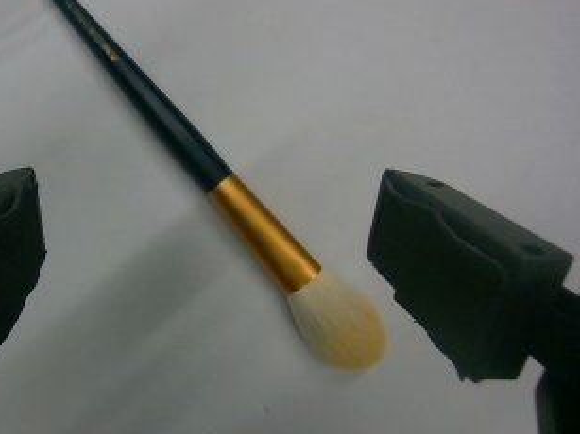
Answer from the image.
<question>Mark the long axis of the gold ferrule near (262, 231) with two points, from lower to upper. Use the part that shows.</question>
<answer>(306, 282) and (220, 183)</answer>
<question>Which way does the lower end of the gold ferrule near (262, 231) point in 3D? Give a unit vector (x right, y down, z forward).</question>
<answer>x=0.64, y=0.76, z=0.10</answer>
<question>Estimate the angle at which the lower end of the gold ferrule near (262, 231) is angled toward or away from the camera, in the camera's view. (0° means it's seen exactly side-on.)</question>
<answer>5° away.</answer>
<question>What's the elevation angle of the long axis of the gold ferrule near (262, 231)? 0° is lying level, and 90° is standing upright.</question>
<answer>0°.</answer>
